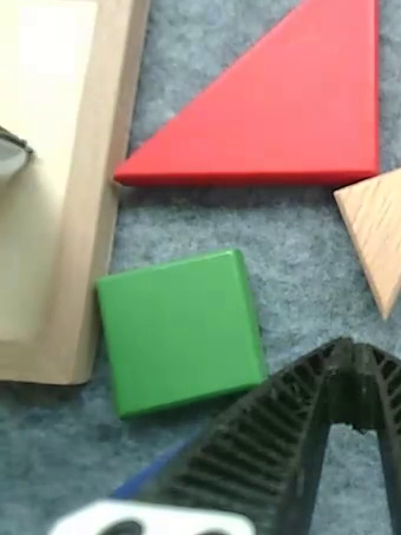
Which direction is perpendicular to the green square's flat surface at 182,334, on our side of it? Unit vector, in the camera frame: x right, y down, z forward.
x=-0.33, y=-0.15, z=-0.93

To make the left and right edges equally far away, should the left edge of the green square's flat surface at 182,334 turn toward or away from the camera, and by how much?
turn it 21 degrees toward the camera

